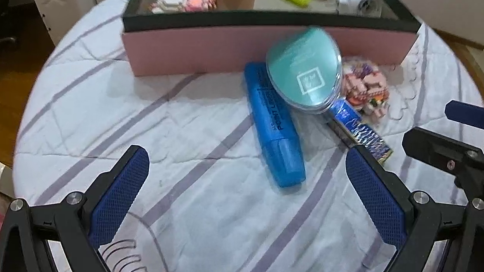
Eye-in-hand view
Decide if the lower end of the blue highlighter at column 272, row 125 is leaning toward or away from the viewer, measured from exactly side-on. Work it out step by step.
Ends: lower column 294, row 187; upper column 249, row 63
Axis, upper to lower (right, down, forward): (0.23, 0.85, -0.47)
Result: Toward
